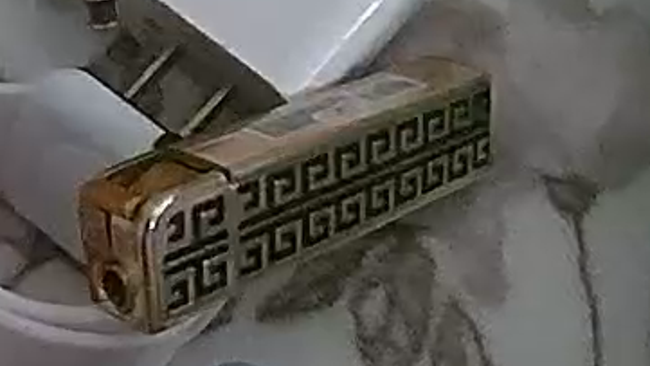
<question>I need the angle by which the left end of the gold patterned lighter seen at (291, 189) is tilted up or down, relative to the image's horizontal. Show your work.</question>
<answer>Ends: left (84, 275); right (499, 104)
Result: Down by 22°</answer>
